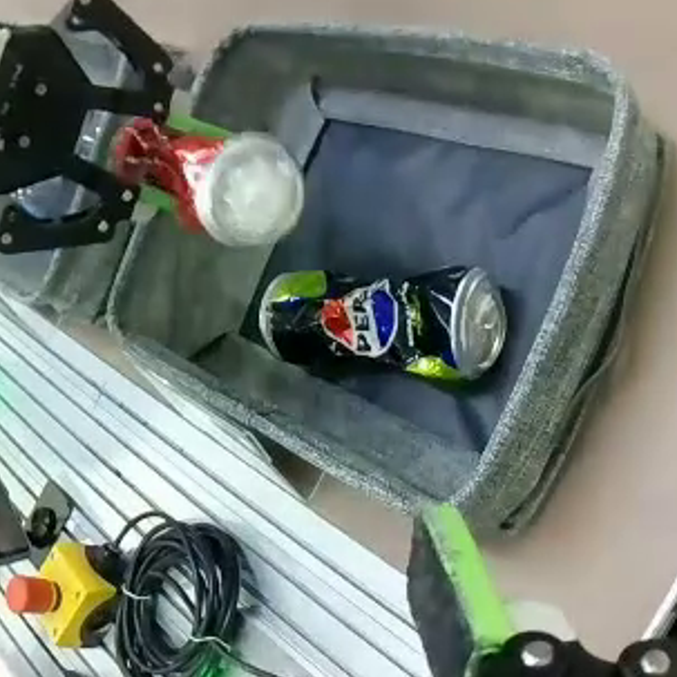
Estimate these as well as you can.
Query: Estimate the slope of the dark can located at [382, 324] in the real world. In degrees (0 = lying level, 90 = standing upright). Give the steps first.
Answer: Ends: left [259, 318]; right [506, 330]
Axis, right to left (right, down, forward): [-0.82, -0.05, 0.57]
Up: [-0.54, -0.26, -0.80]
Result: 0°
